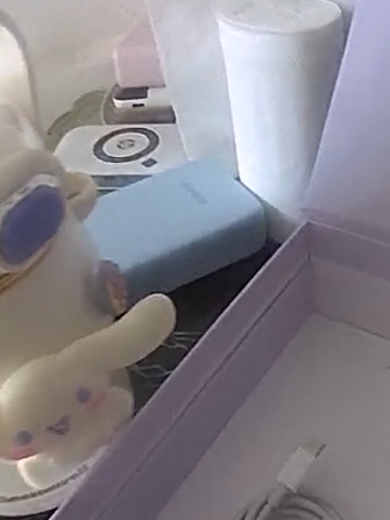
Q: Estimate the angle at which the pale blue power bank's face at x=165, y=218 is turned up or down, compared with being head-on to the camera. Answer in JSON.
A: {"direction": "up", "degrees": 52}
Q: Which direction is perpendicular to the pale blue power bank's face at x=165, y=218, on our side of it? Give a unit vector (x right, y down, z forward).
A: (-0.11, -0.75, -0.66)
